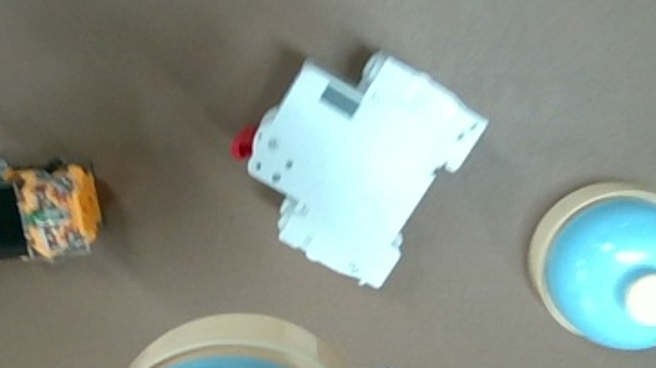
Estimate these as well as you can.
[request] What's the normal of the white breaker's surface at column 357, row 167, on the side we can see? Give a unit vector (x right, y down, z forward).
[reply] x=0.02, y=0.25, z=-0.97
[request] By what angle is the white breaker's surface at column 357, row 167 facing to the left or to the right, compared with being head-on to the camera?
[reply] 3° to the right
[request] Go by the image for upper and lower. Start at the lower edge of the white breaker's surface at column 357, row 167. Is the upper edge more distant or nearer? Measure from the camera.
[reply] nearer
